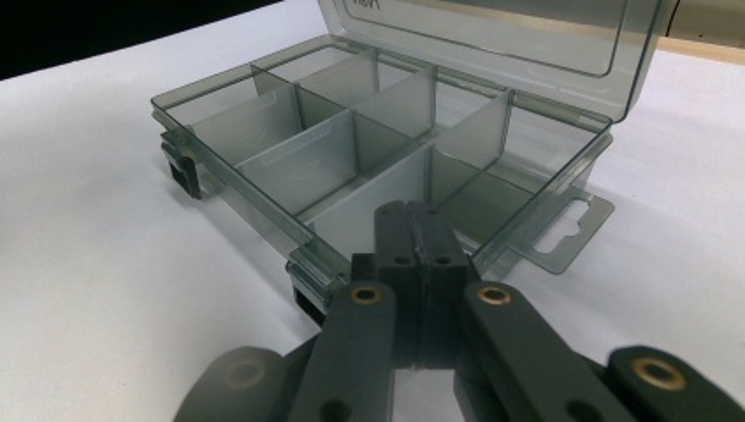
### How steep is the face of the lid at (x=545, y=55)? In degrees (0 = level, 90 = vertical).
78 deg

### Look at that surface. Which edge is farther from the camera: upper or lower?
The lower edge

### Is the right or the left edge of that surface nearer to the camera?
The right edge

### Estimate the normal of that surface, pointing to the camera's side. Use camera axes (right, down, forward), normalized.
x=-0.70, y=0.63, z=-0.32

